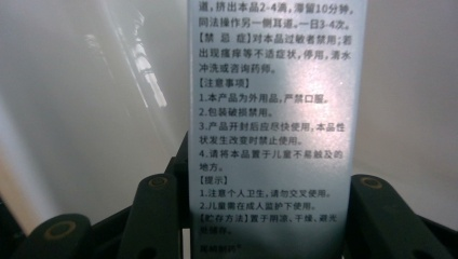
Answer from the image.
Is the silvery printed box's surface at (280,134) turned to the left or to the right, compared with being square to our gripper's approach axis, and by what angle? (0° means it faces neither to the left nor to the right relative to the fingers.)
0°
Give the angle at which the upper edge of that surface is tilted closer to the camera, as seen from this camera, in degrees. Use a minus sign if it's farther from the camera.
10
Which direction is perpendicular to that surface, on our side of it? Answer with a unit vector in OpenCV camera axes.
x=0.00, y=0.14, z=-0.99
